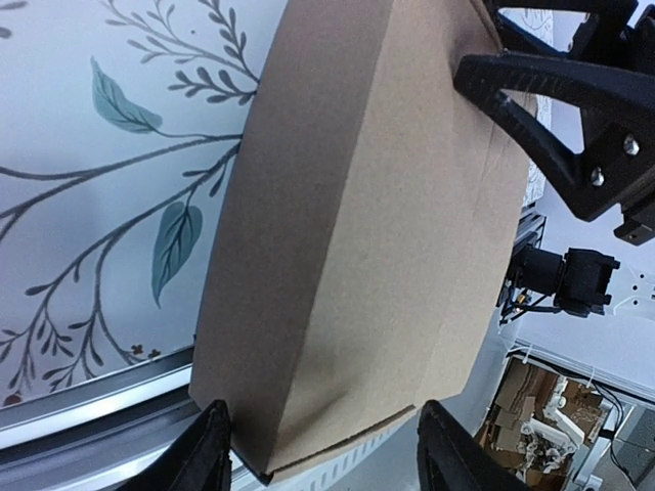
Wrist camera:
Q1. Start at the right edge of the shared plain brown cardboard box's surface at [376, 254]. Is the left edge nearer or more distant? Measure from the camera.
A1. Nearer

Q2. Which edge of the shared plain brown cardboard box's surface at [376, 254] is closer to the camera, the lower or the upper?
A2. Upper

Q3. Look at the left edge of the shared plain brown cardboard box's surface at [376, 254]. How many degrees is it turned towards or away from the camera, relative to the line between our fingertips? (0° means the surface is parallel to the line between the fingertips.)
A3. Towards by 43°

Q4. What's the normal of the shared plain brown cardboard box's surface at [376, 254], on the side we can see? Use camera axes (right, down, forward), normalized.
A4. [0.69, 0.22, -0.69]

